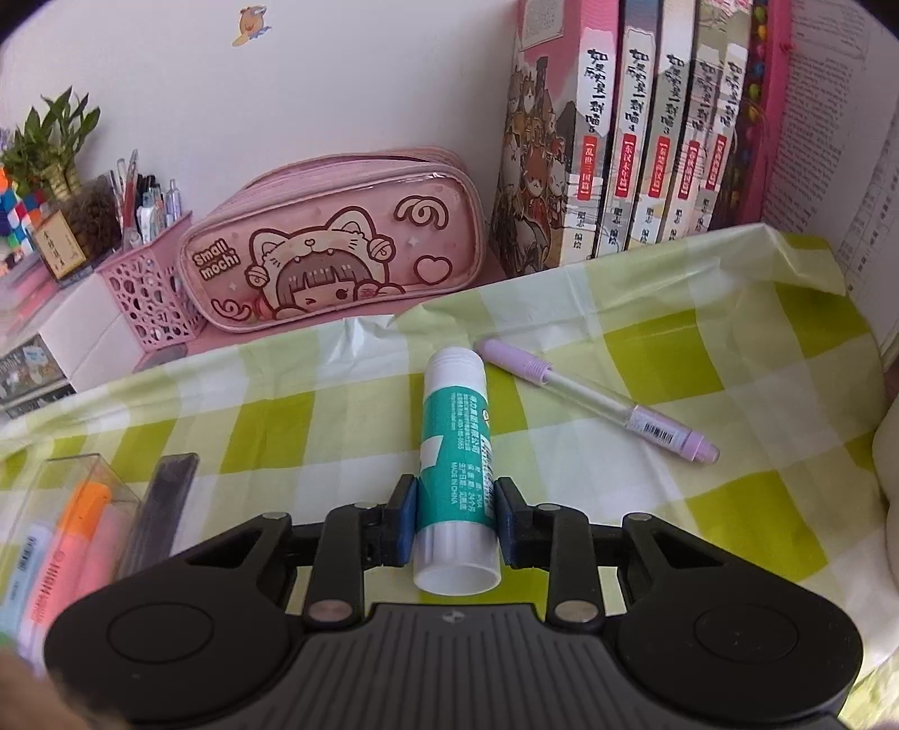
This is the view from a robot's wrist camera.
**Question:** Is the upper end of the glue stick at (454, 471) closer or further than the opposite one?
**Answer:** further

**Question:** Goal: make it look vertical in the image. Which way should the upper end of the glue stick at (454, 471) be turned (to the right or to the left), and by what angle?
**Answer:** 0 degrees

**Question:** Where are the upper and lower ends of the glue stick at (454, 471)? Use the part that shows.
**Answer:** (454, 347) and (455, 595)

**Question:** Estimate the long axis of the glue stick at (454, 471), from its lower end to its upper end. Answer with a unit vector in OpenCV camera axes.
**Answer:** (0.01, -0.65, 0.76)

